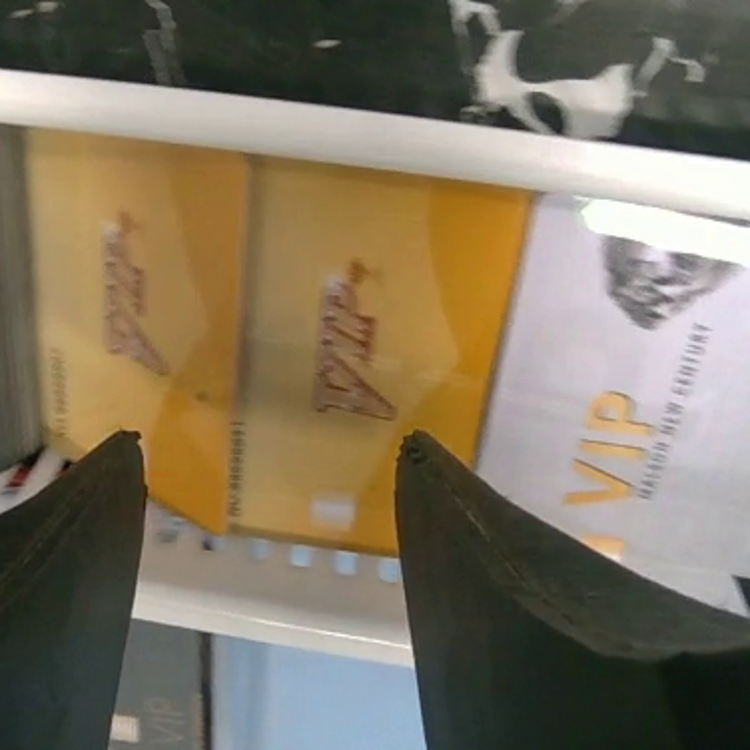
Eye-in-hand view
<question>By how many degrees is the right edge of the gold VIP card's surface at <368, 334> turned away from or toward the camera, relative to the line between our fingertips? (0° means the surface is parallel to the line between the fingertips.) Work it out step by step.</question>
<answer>Normal (right, down, forward): (-0.04, 0.51, -0.86)
Line between the fingertips: (0.99, -0.01, 0.12)
Result: Toward by 9°</answer>
